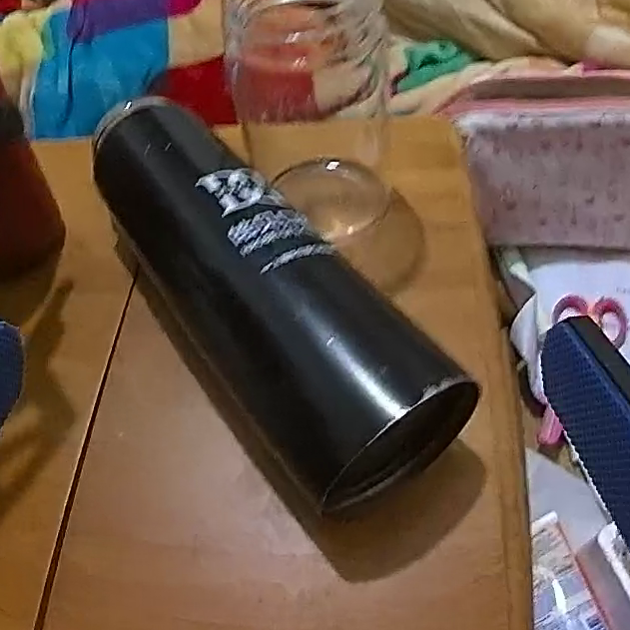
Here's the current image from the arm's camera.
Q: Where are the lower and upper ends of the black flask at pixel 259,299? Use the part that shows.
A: 413,478 and 112,113
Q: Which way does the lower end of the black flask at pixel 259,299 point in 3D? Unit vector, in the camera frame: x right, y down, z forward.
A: (0.57, 0.64, -0.52)
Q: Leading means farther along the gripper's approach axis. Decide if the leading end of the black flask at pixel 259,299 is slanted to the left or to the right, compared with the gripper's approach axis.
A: to the left
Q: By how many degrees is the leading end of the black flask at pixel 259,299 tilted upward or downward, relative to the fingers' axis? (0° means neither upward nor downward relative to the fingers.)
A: upward by 19 degrees
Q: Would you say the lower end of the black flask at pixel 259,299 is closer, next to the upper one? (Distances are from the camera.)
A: yes
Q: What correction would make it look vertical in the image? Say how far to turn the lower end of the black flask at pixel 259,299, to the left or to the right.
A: turn it to the left by 40 degrees
